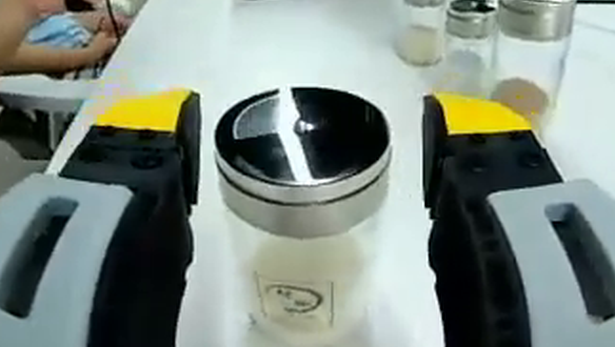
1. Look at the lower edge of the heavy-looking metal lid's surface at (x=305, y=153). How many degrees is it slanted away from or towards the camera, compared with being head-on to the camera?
towards by 44°
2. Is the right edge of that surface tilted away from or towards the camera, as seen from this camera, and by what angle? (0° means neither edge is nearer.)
towards by 8°
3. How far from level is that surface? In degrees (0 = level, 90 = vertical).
8°
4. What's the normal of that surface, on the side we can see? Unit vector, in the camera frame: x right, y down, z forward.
[-0.09, -0.66, -0.75]
